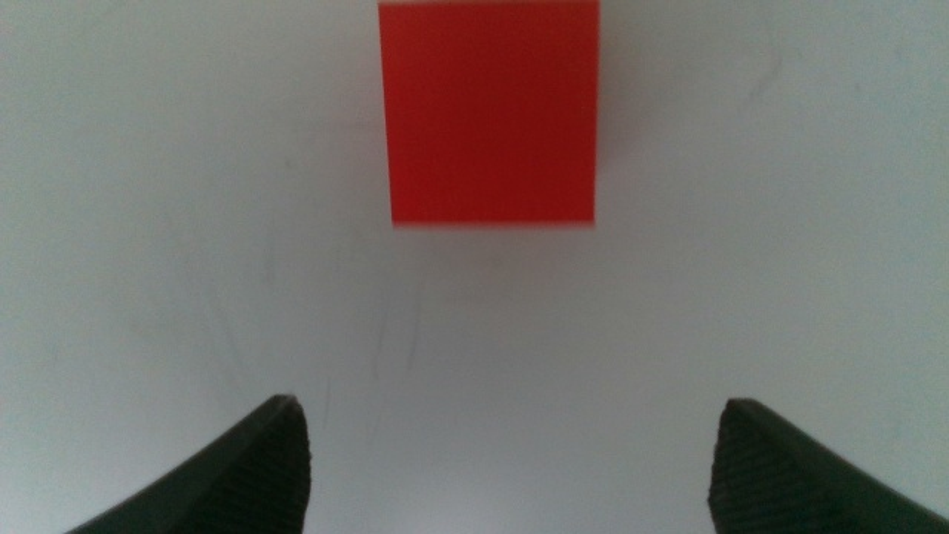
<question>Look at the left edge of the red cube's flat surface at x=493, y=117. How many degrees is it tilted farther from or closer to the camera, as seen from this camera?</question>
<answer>farther by 2 degrees</answer>
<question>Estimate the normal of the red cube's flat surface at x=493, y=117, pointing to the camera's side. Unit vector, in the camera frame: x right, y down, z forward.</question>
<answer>[-0.06, 0.24, -0.97]</answer>
